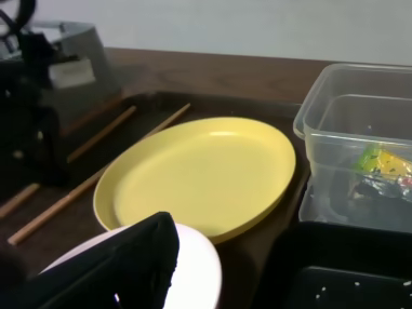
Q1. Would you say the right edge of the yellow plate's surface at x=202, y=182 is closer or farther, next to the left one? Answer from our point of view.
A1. closer

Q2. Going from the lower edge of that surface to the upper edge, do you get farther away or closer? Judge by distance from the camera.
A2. farther away

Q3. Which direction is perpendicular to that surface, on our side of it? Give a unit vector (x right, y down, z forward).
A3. x=-0.23, y=-0.78, z=-0.58

